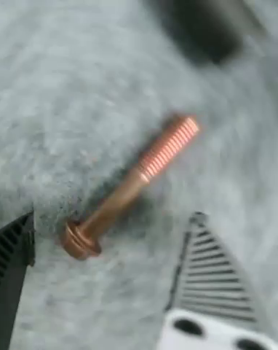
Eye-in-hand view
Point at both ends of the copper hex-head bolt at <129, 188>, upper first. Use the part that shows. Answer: <195, 117> and <69, 254>
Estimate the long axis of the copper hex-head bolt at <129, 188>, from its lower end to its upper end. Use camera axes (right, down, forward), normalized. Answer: [0.65, -0.75, -0.11]
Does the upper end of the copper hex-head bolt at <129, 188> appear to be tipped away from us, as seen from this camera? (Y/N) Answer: N
